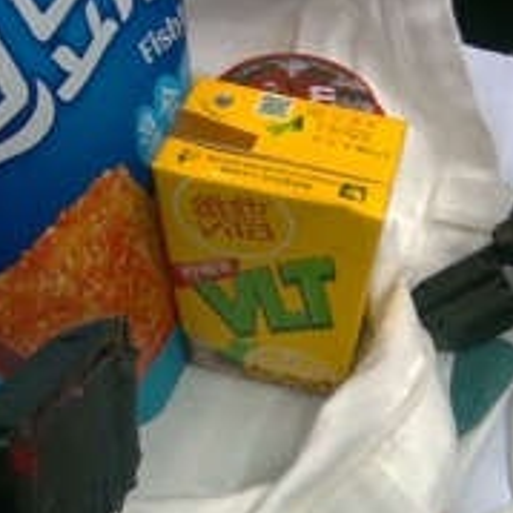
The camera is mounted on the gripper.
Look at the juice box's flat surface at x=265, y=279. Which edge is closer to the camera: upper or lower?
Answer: upper
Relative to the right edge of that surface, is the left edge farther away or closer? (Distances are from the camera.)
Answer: farther away
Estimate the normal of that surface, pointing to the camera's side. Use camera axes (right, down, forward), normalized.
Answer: (-0.28, 0.73, -0.63)
